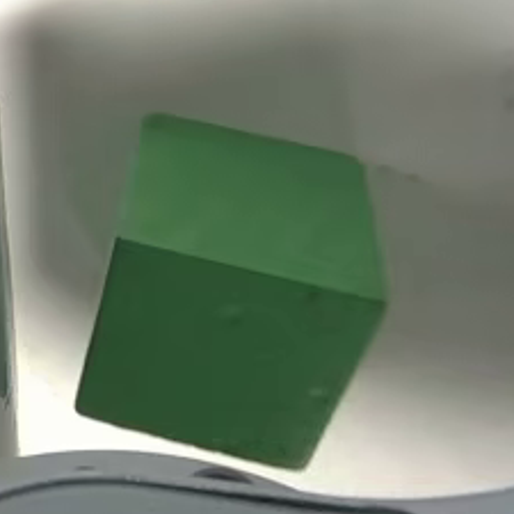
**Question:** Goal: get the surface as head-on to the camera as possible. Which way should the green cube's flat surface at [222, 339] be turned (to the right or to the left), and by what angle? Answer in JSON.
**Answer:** {"turn": "right", "degrees": 3}

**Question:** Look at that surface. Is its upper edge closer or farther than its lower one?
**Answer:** closer

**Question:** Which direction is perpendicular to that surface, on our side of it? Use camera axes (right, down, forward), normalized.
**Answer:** x=0.00, y=0.61, z=-0.79

